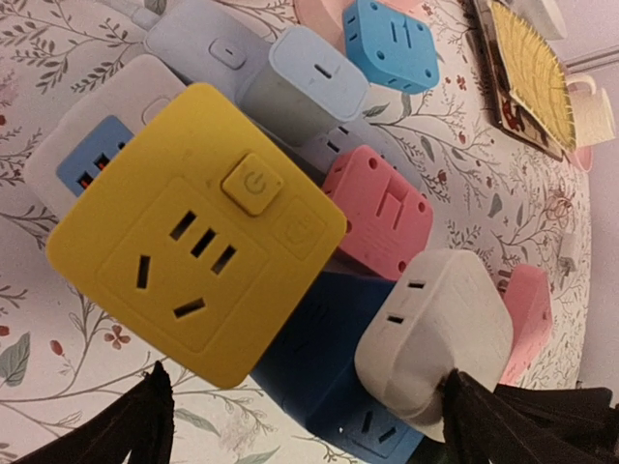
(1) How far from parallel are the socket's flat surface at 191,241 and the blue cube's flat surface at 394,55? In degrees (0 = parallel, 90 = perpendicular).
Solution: 1 deg.
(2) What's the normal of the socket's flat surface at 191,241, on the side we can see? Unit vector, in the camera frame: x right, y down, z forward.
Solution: (0.46, -0.01, -0.89)
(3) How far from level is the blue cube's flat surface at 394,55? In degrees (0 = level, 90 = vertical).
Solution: 1 deg.
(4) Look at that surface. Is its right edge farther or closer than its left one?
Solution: Farther.
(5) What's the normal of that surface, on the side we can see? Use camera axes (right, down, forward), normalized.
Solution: (0.48, -0.01, -0.88)
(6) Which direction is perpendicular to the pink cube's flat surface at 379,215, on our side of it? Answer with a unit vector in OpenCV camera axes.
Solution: (0.52, -0.08, -0.85)
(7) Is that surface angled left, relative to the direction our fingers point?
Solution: No.
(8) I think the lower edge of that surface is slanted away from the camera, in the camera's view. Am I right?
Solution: No.
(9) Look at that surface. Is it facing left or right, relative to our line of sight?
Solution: Right.
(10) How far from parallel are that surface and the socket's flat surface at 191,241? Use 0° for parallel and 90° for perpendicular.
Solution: 5 deg.
